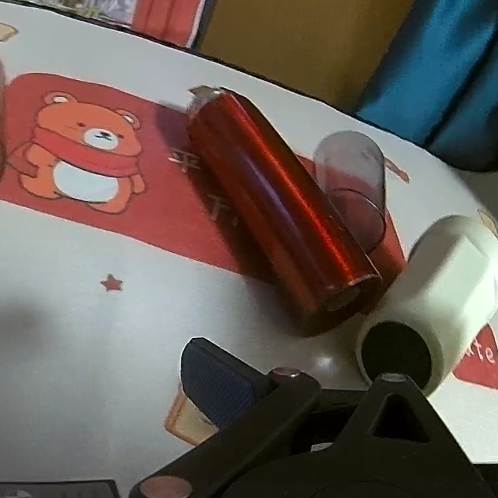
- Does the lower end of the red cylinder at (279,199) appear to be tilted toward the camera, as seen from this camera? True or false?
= true
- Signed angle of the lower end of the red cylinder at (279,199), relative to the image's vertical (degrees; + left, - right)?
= -32
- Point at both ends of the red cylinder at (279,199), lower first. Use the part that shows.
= (347,318) and (200,86)
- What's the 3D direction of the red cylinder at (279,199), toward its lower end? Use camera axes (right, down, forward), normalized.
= [0.43, 0.77, -0.46]
